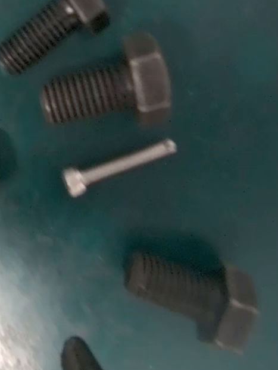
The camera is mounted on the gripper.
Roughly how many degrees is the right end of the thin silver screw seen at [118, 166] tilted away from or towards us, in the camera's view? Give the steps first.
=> Ends: right [175, 144]; left [65, 186]
Axis, left to right (right, down, forward): x=0.89, y=-0.35, z=0.28
Result: 15 deg away from us.
